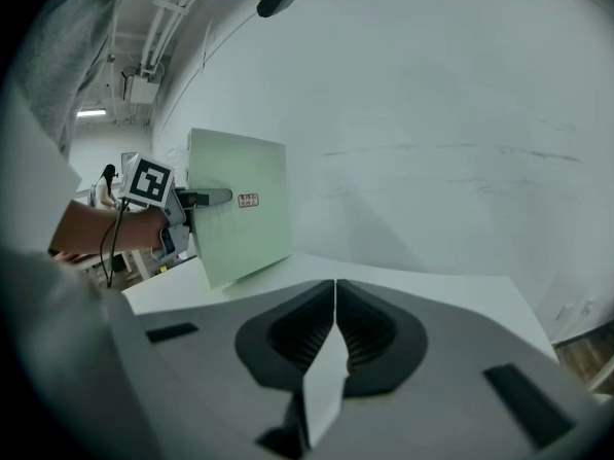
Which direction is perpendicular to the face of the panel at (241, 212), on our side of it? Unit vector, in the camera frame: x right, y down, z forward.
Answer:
[0.70, 0.18, -0.69]
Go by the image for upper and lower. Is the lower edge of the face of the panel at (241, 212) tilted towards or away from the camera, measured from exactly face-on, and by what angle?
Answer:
Away by 7 deg
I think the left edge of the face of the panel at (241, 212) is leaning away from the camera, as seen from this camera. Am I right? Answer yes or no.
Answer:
No
